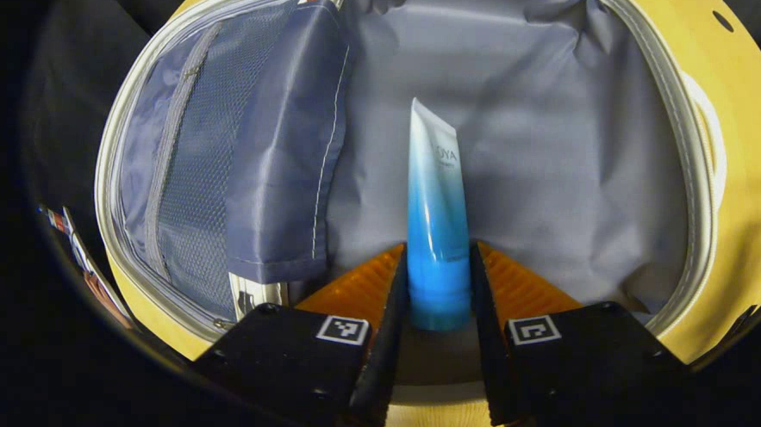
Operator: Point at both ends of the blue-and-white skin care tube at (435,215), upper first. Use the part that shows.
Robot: (432,98) and (441,330)
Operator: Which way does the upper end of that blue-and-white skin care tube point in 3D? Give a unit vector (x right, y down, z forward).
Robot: (0.01, -1.00, 0.03)
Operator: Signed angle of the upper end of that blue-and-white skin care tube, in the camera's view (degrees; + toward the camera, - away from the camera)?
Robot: -2
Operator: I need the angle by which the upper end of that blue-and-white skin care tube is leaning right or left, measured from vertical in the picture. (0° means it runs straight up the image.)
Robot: 2° left
